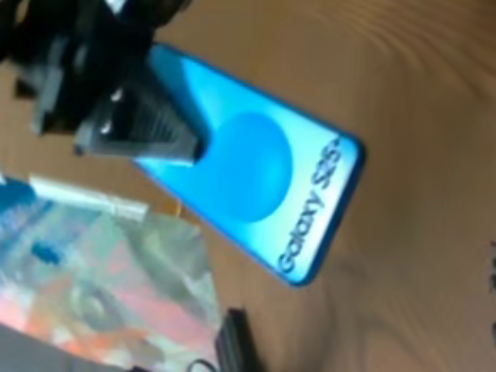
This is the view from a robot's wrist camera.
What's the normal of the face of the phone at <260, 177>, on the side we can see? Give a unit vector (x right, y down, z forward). [-0.64, -0.01, -0.76]
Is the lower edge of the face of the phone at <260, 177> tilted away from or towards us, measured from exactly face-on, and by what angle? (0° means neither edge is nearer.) towards us by 1 deg
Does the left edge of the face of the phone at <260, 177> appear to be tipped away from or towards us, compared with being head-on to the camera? away from us
